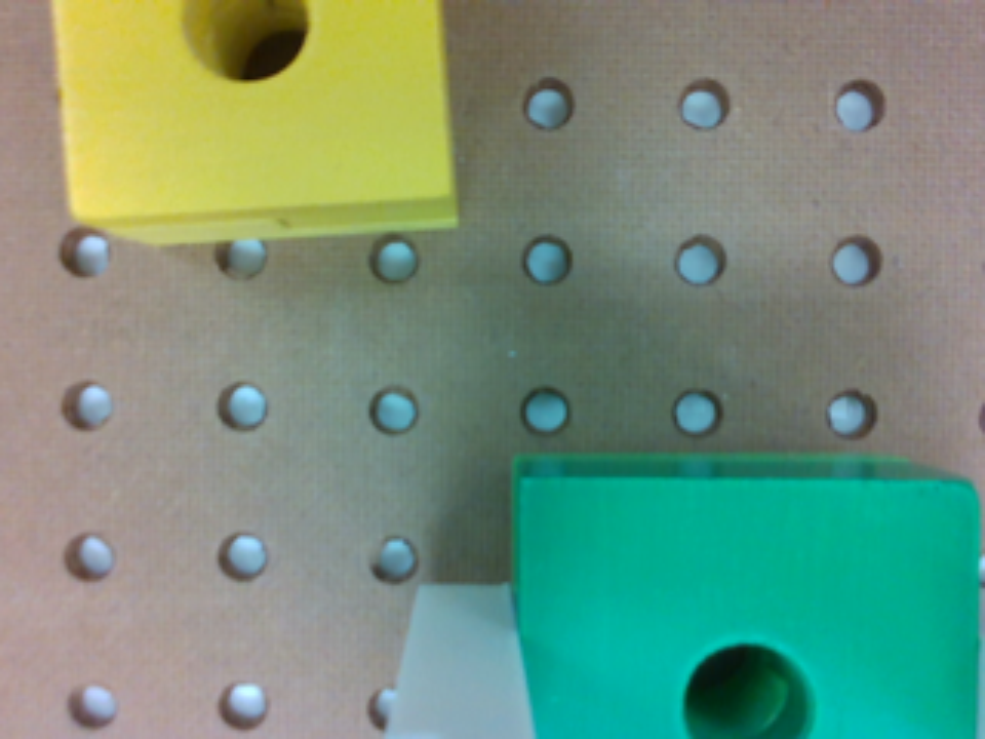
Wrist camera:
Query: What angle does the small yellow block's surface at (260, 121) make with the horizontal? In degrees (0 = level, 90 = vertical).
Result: 2°
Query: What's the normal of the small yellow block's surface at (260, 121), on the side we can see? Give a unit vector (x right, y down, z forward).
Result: x=0.02, y=0.07, z=-1.00
